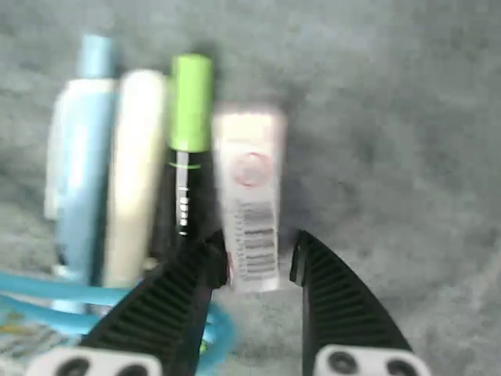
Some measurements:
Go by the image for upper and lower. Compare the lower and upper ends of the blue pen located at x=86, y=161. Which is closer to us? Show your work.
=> Ends: upper x=100, y=36; lower x=72, y=285
Axis, lower to upper (right, down, forward): (0.28, -0.88, -0.38)
Result: upper
